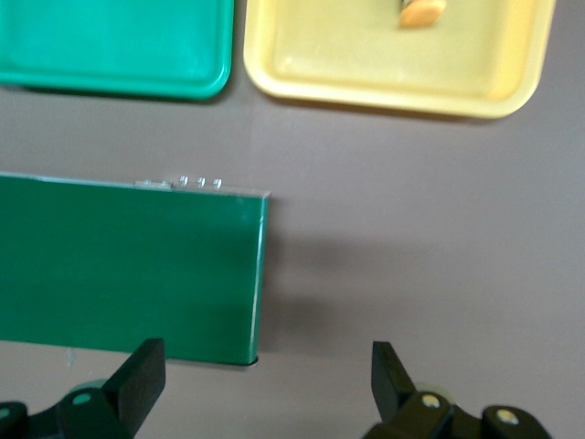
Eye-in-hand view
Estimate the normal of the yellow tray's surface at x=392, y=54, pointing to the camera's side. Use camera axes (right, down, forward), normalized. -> x=-0.03, y=0.14, z=-0.99
